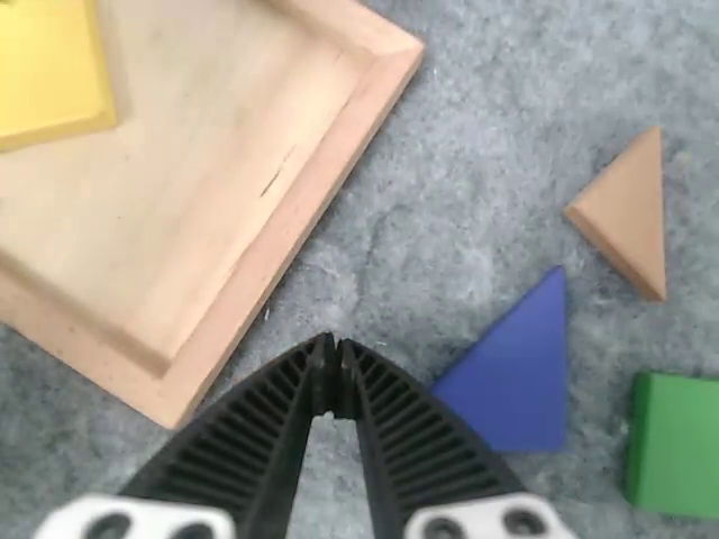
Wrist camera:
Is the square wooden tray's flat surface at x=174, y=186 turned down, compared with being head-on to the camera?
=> no
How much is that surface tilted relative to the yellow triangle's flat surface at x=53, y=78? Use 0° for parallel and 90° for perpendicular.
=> 1°
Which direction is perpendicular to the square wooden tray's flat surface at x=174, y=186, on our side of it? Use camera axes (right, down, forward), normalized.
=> (-0.01, -0.07, -1.00)
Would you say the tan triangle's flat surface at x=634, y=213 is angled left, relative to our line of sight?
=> no
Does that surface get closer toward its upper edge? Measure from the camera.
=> no
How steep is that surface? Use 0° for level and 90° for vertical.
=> 5°
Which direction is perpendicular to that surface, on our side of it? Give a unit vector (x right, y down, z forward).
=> (0.08, -0.10, -0.99)
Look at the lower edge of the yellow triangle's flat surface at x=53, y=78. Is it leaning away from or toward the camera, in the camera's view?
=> toward the camera
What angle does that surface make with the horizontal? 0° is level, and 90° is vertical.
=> 2°
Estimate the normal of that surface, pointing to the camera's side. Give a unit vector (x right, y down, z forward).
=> (-0.01, -0.09, -1.00)
